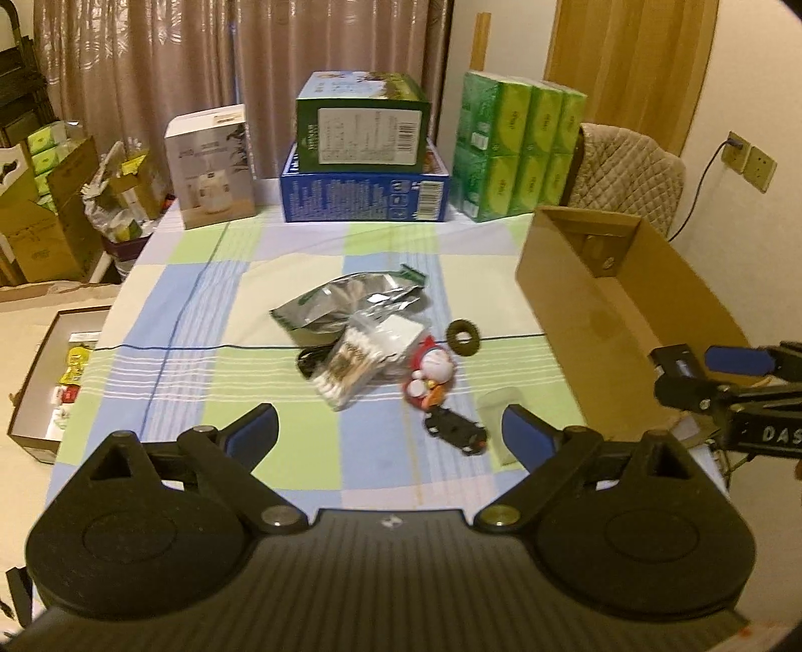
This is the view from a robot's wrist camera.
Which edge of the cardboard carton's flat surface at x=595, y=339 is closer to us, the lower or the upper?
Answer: the upper edge
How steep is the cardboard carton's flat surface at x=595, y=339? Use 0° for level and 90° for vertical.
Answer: 87 degrees
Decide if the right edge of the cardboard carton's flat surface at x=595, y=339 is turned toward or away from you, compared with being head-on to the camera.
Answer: toward me
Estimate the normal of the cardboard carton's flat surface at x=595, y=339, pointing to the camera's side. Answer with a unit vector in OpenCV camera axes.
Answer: x=-0.99, y=0.08, z=-0.13
